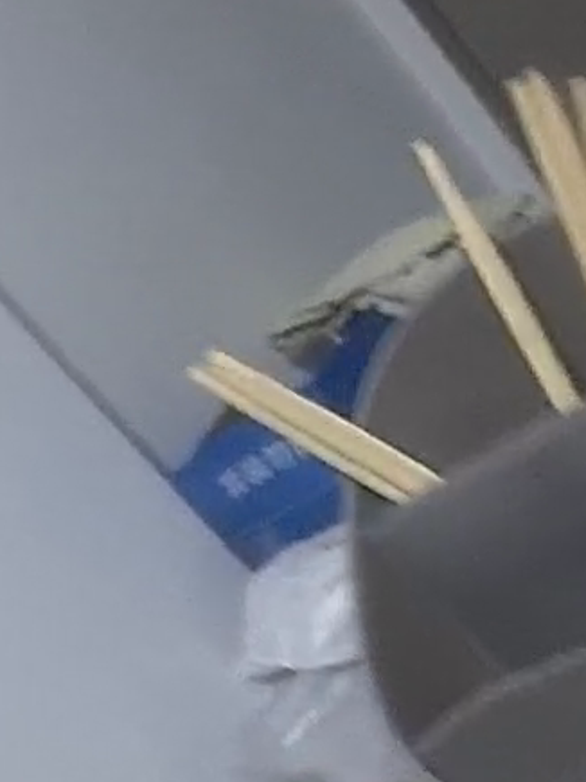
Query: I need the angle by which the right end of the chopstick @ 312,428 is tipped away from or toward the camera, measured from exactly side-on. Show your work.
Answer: Ends: right 429,497; left 195,361
Axis, left to right (right, down, forward): x=0.86, y=0.51, z=-0.11
Result: 5° toward the camera.
